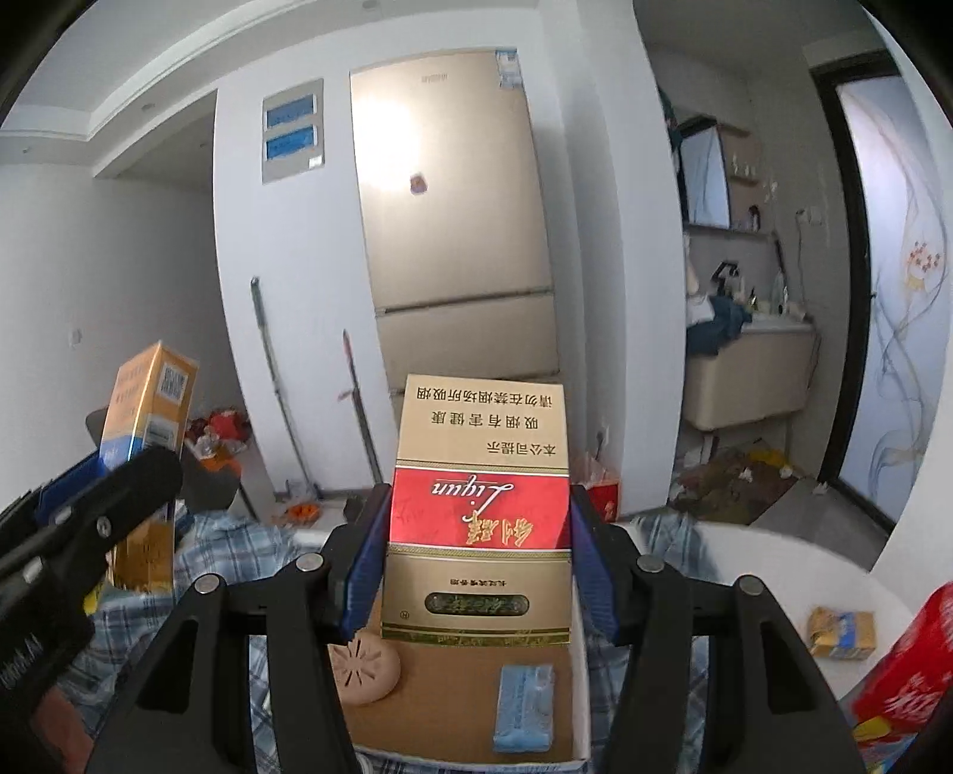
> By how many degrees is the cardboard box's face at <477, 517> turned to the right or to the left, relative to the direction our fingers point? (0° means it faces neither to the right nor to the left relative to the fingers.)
3° to the right
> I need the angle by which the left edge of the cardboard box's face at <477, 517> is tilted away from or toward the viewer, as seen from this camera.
3° toward the viewer
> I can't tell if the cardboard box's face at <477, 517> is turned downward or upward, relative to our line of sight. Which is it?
upward
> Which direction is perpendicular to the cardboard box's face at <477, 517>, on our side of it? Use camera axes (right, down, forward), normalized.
[0.05, -0.49, -0.87]
